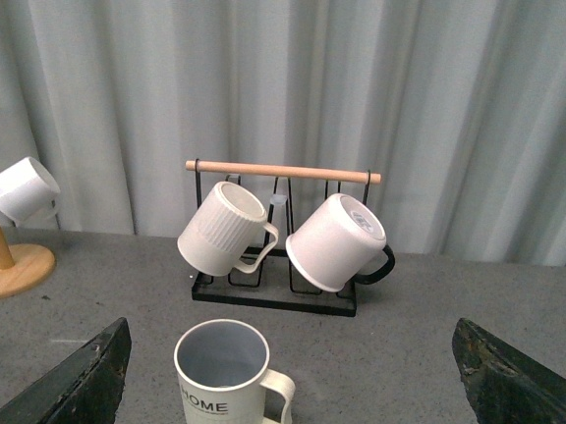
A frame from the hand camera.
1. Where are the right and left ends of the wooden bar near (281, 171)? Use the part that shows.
(381, 178) and (185, 164)
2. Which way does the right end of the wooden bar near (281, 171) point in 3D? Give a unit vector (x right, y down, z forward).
x=0.99, y=0.08, z=-0.06
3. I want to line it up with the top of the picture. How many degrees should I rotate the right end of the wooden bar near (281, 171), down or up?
Turn it 4 degrees up
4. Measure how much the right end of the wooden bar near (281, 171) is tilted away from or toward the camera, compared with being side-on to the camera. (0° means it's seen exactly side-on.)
5 degrees toward the camera
